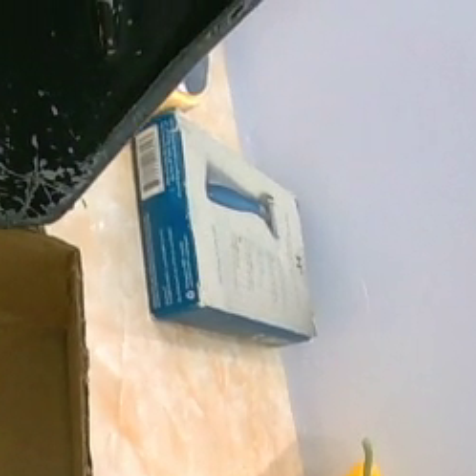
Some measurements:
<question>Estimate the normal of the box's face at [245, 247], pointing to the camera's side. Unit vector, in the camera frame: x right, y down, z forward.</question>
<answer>(0.90, -0.25, -0.37)</answer>
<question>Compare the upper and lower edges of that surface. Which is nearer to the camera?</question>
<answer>Lower.</answer>
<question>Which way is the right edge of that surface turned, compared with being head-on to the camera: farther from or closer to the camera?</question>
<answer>Farther.</answer>
